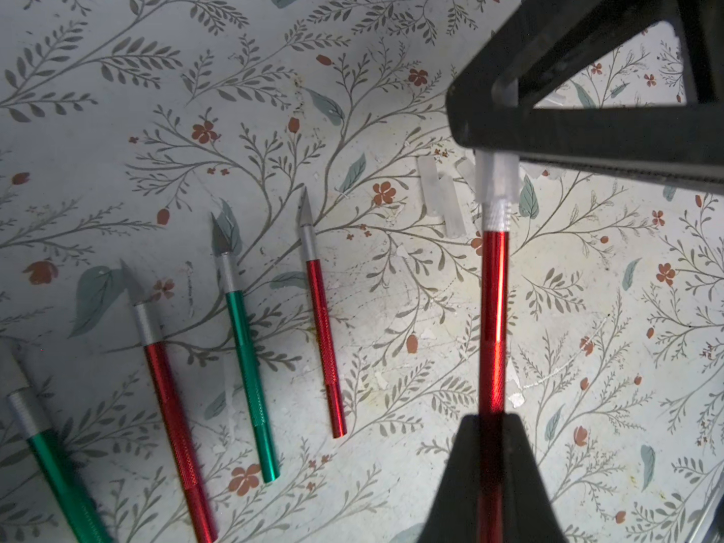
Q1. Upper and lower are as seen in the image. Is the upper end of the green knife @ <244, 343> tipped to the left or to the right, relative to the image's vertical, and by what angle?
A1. Left by 12 degrees.

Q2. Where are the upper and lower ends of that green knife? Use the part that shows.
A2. <216, 214> and <273, 480>

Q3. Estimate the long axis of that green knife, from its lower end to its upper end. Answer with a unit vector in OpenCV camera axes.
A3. (-0.27, -0.95, 0.16)

